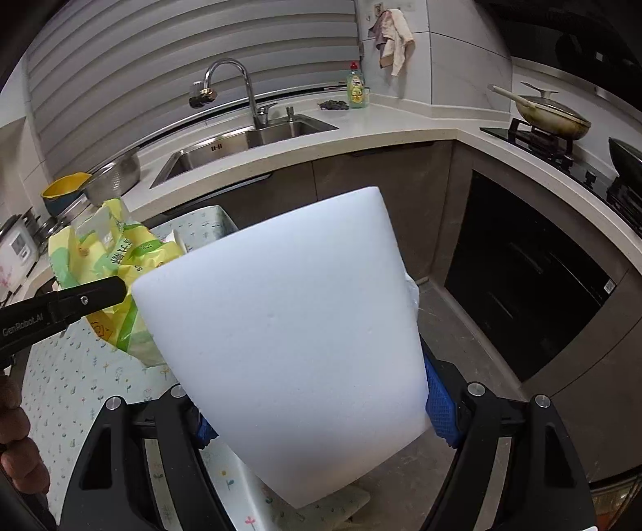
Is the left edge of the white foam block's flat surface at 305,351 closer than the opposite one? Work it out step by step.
Normal (right, down, forward): x=0.32, y=0.06, z=-0.95
Result: Yes.
